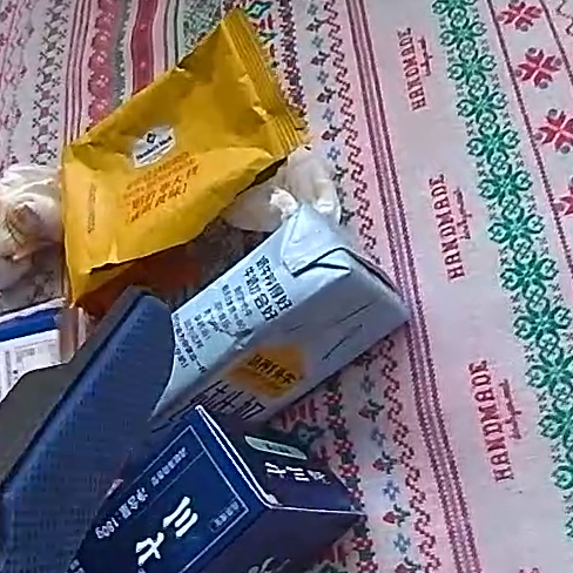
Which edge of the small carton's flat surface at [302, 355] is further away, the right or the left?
right
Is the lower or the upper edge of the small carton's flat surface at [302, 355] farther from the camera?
lower
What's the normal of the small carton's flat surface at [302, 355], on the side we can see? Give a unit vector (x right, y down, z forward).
x=0.36, y=0.71, z=-0.61
